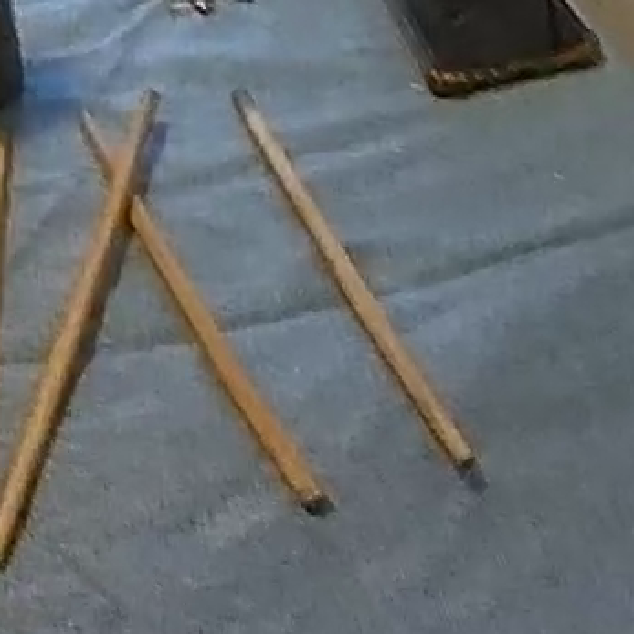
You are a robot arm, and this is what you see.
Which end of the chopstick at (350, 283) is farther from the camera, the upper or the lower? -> The upper end.
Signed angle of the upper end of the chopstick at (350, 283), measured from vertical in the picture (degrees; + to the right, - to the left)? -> -32
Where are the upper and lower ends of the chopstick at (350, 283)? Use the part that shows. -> (235, 89) and (471, 470)
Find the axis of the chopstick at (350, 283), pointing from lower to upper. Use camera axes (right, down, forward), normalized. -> [-0.32, -0.61, 0.72]
